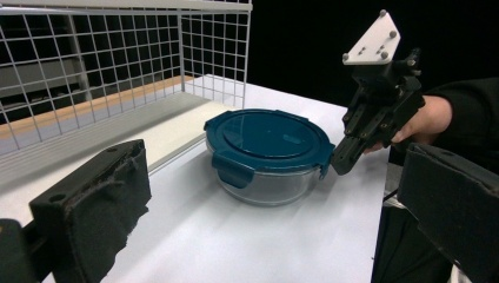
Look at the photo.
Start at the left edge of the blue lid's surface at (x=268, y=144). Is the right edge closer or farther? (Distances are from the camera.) farther
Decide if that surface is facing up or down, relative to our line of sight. up
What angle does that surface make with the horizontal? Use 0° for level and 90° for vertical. 2°
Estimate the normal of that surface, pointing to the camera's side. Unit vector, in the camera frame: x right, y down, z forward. [0.08, -0.85, -0.52]
